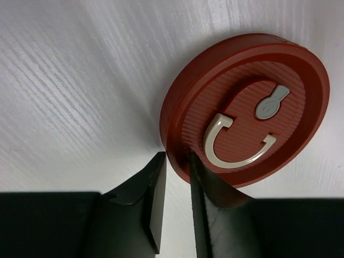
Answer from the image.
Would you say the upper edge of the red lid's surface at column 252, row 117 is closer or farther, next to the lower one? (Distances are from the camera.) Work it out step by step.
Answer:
Normal (right, down, forward): x=0.23, y=0.57, z=-0.79
Result: closer
